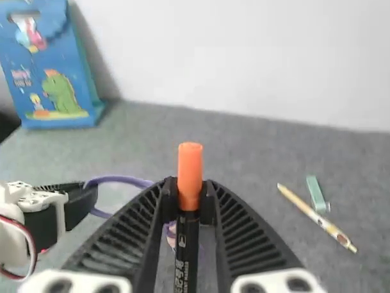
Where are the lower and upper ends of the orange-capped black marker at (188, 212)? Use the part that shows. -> (185, 292) and (191, 142)
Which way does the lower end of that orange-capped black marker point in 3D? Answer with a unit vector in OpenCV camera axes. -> (-0.04, 0.99, 0.13)
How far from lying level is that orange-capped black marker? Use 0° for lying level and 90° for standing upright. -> 50°
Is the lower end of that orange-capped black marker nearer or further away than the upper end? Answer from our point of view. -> further away
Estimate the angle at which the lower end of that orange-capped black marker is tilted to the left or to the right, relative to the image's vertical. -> to the left by 2°
